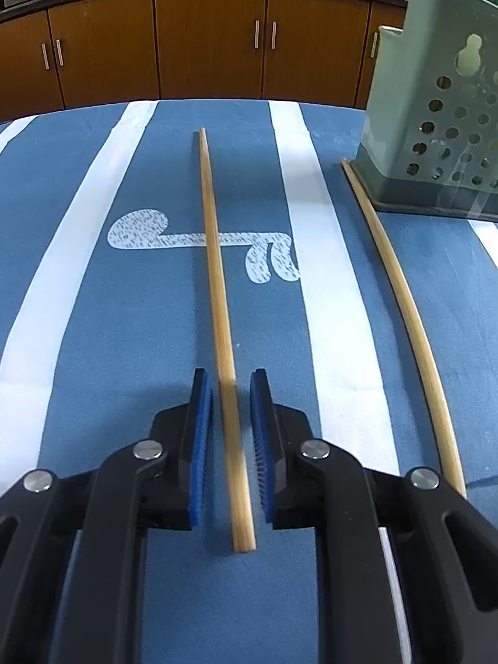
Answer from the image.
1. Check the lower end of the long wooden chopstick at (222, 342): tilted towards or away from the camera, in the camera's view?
Towards the camera
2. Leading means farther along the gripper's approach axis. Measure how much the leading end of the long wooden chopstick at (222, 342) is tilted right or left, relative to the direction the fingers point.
Left by 7°
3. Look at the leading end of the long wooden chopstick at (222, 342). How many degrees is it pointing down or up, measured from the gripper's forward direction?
Up by 36°
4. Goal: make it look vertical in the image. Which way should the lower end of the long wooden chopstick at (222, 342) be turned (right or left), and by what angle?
Turn it left by 6°
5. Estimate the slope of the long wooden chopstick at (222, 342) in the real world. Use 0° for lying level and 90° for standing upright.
0°
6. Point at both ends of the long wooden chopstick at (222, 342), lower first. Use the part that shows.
(246, 553) and (201, 128)
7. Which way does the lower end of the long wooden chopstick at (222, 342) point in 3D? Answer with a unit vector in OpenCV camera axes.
x=0.13, y=0.84, z=-0.53
